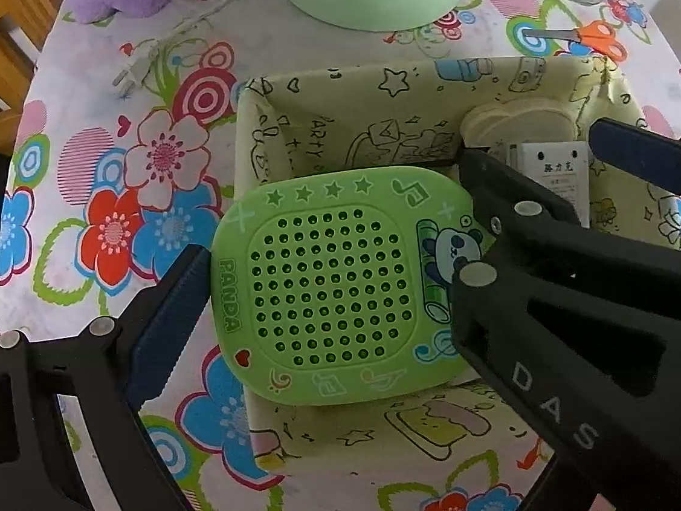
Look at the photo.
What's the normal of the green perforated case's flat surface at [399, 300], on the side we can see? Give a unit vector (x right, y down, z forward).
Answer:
(-0.04, -0.13, -0.99)
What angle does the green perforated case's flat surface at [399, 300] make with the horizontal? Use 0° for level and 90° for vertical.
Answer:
3 degrees.
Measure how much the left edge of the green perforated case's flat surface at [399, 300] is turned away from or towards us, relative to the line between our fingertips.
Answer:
Away from us by 1 degree.
